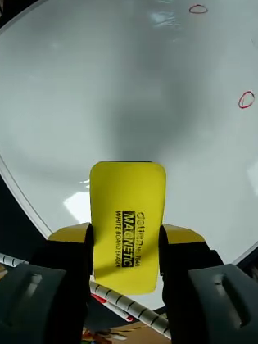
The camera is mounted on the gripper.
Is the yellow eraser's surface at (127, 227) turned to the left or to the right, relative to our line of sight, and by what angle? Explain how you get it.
Normal (right, down, forward): [0.00, 0.10, -1.00]
Result: Left by 1°.

